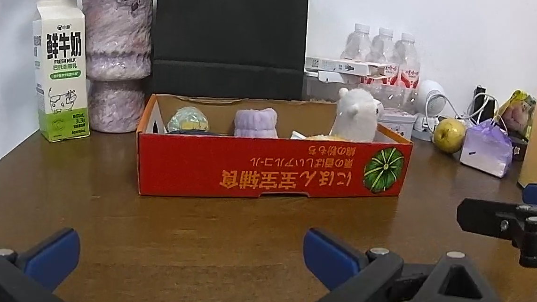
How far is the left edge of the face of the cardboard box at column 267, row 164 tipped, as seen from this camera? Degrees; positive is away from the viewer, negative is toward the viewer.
-15
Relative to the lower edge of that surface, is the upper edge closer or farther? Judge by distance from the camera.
Closer.
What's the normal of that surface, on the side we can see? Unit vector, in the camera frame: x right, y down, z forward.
(0.23, 0.38, -0.90)
